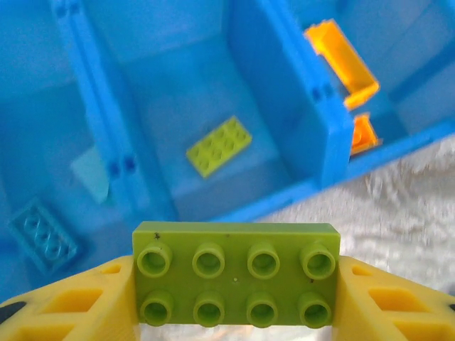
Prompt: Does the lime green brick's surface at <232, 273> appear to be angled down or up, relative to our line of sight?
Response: Down

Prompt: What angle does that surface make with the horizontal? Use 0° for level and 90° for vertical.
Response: 21°

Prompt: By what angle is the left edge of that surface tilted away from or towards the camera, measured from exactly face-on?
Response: 1° towards the camera

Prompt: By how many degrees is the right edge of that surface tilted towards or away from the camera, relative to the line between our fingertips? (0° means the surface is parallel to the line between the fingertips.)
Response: 2° away from the camera

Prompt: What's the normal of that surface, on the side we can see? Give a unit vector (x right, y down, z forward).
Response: [0.00, 0.13, -0.99]

